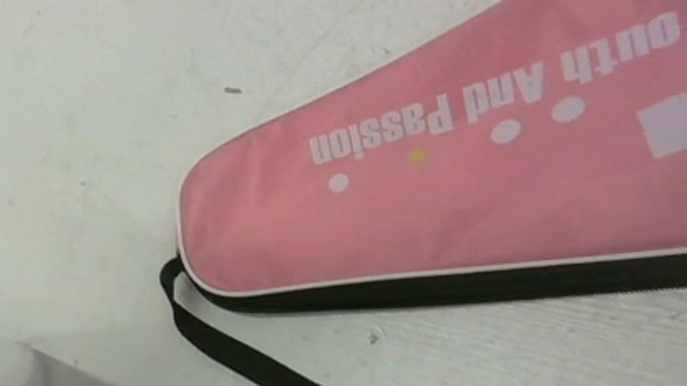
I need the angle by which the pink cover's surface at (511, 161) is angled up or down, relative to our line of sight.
17° up
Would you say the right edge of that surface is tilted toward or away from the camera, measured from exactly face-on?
toward
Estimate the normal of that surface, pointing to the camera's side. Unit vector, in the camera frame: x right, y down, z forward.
[-0.34, -0.27, -0.90]
